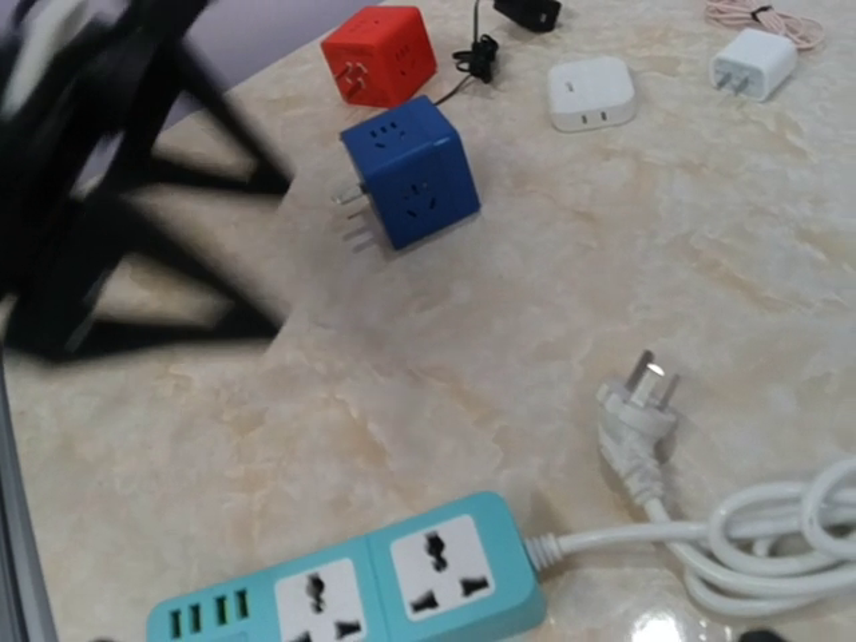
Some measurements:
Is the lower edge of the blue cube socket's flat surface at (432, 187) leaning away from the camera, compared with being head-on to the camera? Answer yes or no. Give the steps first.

Normal (right, down, forward): x=0.33, y=0.65, z=-0.69
Result: Yes

